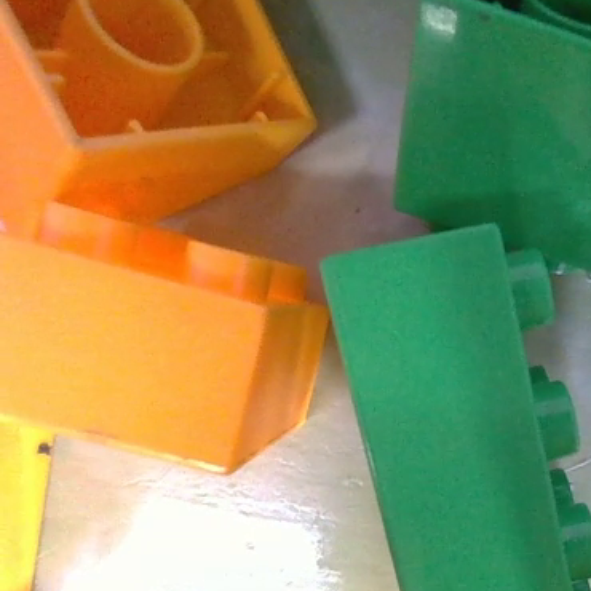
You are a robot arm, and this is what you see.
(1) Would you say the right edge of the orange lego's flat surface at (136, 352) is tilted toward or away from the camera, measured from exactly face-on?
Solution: Toward
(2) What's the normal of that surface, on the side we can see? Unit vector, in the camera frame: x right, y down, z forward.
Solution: x=-0.25, y=-0.01, z=-0.97
